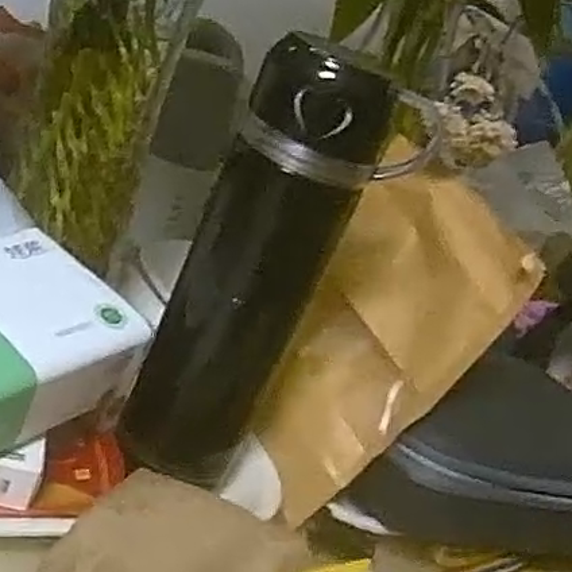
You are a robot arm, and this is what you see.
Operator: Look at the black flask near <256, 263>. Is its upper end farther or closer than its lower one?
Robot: Closer.
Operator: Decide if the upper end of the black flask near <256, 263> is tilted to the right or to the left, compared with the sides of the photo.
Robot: To the right.
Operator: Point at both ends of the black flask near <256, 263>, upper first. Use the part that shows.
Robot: <351, 51> and <153, 473>
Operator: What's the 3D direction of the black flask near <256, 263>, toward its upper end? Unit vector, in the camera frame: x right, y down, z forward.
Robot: [0.43, -0.83, -0.36]
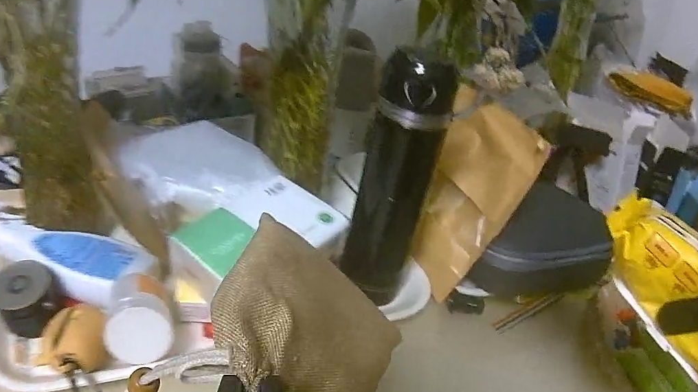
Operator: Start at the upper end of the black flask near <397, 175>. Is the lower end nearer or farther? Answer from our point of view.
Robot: Farther.
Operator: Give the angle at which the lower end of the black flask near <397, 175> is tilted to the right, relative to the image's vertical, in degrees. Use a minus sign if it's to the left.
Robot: -16
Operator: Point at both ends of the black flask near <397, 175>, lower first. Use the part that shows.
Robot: <359, 300> and <429, 49>
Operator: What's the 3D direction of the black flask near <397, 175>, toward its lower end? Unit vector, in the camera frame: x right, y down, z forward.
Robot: [-0.21, 0.85, 0.49]
